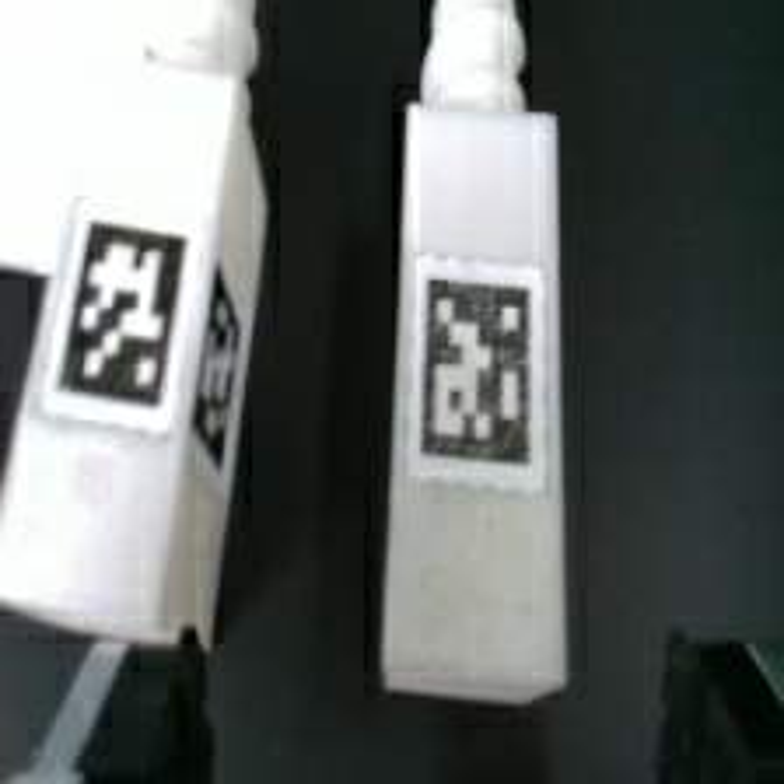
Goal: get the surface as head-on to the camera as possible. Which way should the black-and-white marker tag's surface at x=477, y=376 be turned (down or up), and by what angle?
turn it down by 21°
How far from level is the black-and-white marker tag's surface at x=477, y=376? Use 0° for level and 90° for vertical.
2°
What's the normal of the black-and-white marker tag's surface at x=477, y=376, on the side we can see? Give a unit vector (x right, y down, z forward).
x=-0.01, y=-0.34, z=-0.94
